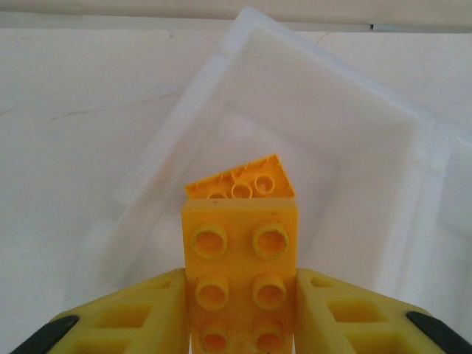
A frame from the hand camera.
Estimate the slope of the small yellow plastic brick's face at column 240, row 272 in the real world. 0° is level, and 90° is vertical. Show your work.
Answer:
Normal (right, down, forward): x=-0.03, y=0.18, z=-0.98
Up: x=0.21, y=-0.30, z=-0.93
Result: 31 degrees.
